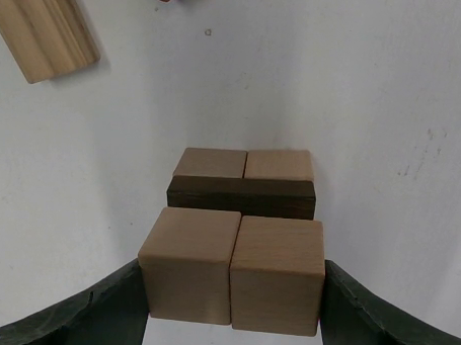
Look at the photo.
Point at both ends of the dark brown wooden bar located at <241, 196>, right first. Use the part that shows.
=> <315, 202> and <167, 191>
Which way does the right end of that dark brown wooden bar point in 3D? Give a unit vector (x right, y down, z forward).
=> x=0.99, y=0.07, z=-0.10
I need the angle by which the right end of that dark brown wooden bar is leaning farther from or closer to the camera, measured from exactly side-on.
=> closer by 4°
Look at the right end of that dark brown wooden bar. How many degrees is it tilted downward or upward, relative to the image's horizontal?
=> down by 4°
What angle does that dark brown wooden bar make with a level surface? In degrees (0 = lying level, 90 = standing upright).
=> 1°
